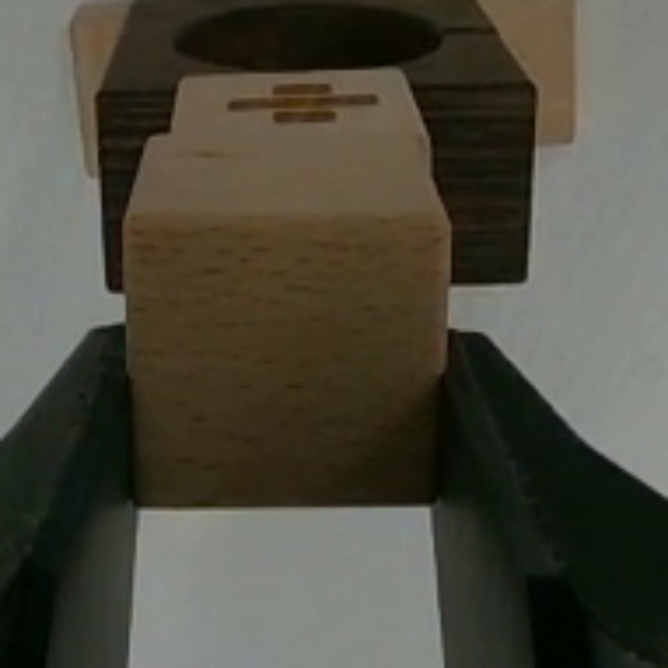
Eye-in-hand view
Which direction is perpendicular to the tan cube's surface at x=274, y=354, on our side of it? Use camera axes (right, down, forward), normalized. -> [0.03, 0.37, -0.93]
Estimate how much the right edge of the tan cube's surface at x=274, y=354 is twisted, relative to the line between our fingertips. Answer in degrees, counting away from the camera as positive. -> 1
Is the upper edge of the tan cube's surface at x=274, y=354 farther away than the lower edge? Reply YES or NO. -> NO
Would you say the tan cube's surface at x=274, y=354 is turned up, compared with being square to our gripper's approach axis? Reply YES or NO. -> YES
